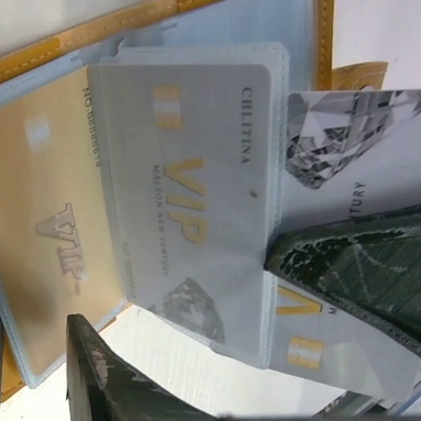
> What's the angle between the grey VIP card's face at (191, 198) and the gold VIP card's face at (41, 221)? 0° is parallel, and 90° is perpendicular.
83°.
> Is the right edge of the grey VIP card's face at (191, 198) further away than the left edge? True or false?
False.
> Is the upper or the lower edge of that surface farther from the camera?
Lower.
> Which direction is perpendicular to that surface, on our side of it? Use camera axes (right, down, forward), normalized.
[-0.51, 0.42, -0.75]
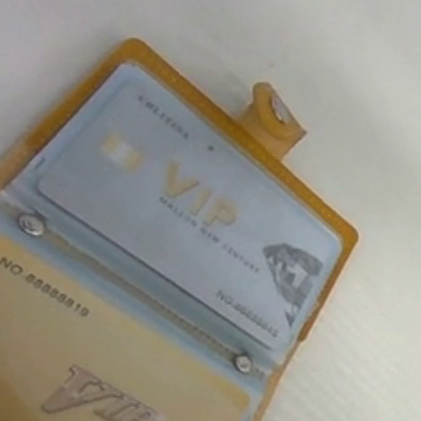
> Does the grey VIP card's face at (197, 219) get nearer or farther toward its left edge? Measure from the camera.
Nearer.
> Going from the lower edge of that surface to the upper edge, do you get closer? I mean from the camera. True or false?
False.
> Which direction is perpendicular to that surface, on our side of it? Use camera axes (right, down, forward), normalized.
[0.49, -0.32, -0.81]
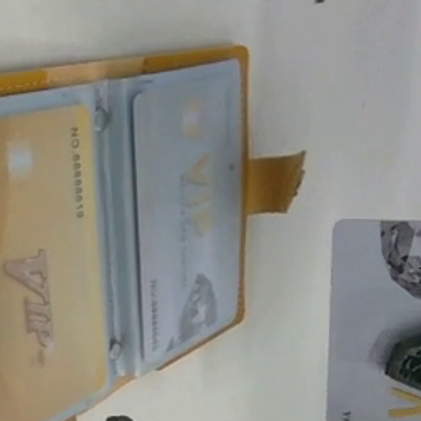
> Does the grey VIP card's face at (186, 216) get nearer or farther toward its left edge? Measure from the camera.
Nearer.
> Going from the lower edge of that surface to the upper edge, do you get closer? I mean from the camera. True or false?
True.
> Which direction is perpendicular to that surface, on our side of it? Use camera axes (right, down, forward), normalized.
[0.84, 0.11, -0.54]
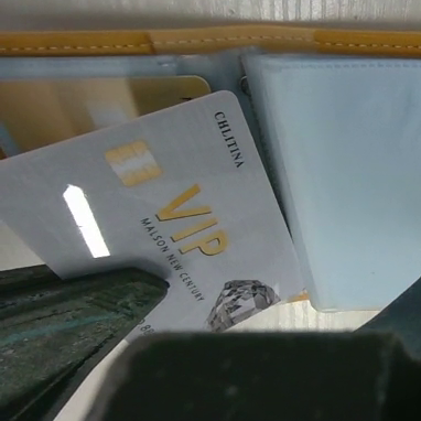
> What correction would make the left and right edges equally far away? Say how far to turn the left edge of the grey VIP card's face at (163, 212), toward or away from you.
Turn it 8° away from me.
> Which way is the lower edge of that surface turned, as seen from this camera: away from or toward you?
Away.
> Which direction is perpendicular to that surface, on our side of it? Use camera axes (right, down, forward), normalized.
[0.17, 0.54, -0.82]
